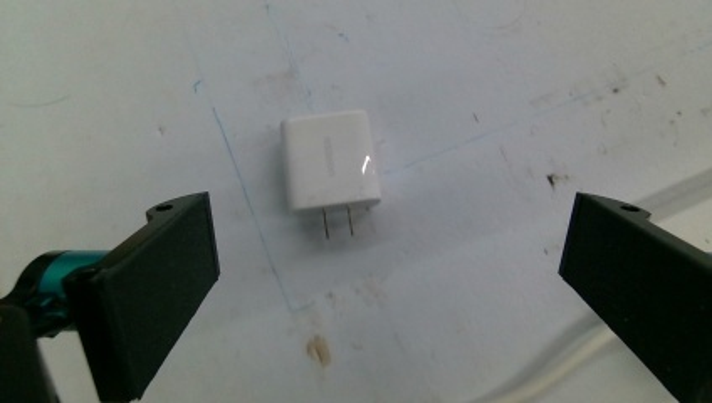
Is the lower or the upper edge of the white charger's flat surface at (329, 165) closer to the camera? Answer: Lower
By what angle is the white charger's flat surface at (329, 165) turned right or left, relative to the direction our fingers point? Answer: Right by 1°
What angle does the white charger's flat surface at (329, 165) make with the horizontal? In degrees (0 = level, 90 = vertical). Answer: 2°
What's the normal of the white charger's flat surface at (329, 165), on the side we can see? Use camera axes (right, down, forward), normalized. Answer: x=0.02, y=-0.20, z=-0.98
